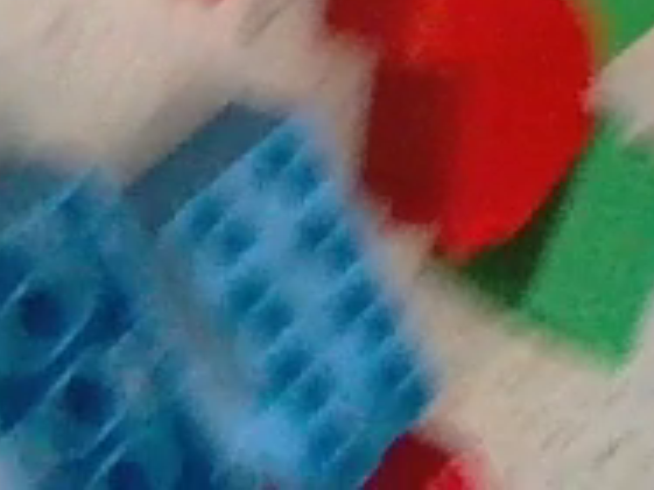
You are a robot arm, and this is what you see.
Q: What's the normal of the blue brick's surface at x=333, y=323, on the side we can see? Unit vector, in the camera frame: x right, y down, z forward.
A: [0.52, 0.22, -0.82]
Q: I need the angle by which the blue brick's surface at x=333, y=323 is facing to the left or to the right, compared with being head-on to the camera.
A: 33 degrees right
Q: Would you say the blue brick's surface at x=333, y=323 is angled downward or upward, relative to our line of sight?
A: Down
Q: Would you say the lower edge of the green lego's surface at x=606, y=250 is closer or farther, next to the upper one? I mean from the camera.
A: Farther
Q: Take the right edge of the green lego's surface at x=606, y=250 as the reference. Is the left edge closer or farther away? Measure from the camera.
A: Closer
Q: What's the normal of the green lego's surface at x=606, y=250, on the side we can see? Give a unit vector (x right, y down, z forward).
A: [0.55, 0.22, -0.81]
